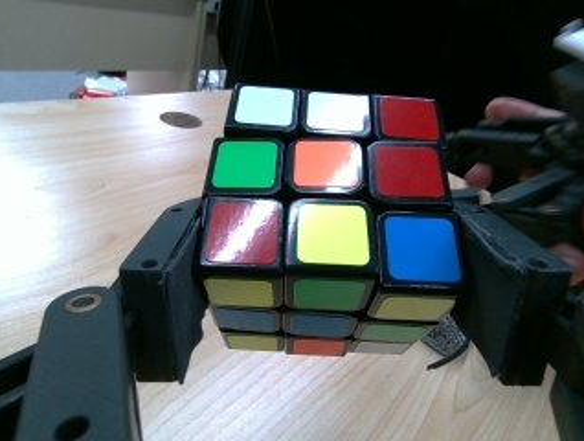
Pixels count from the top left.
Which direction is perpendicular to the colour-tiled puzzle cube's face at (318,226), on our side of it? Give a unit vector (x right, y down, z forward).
x=0.02, y=-0.47, z=-0.88
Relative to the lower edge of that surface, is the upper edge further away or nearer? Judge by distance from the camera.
further away
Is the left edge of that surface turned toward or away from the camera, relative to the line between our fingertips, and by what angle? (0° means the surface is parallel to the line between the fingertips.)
0 degrees
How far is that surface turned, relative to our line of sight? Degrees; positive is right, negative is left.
5
